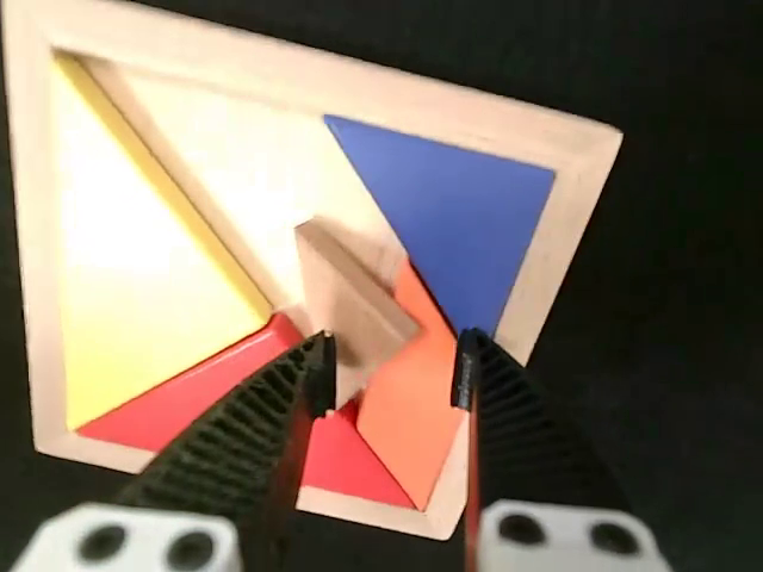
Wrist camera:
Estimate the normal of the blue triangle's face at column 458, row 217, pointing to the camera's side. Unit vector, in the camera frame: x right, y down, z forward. x=-0.05, y=0.44, z=-0.90
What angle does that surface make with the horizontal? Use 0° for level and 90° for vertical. 1 degree.
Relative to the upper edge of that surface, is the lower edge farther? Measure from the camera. Yes.
